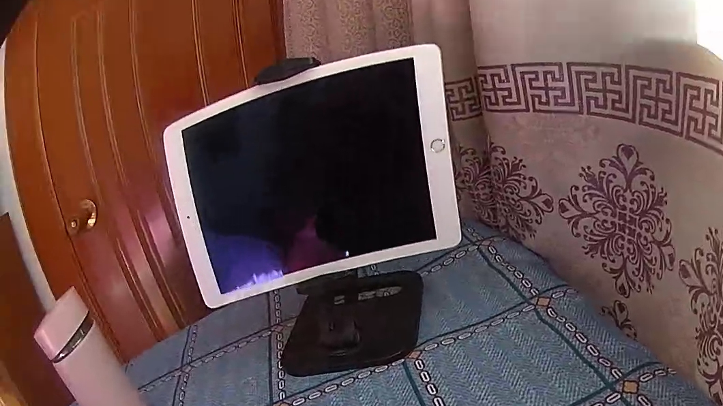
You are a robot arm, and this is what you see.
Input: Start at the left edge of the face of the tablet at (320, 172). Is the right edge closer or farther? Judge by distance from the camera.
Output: Closer
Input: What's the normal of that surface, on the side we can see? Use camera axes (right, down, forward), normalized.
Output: x=-0.12, y=0.16, z=-0.98
